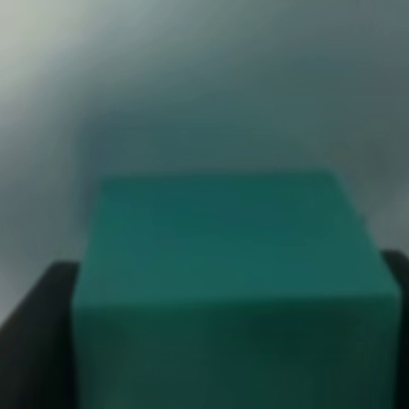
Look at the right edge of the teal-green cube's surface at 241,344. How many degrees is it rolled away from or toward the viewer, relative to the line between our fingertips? Away from the viewer by 1 degree
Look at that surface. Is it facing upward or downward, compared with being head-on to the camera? Downward
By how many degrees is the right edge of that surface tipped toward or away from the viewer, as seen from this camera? Away from the viewer by 7 degrees
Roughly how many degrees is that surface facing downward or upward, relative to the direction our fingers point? Upward by 8 degrees
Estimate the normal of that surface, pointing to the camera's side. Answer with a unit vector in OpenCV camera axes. (0.06, 0.38, -0.92)
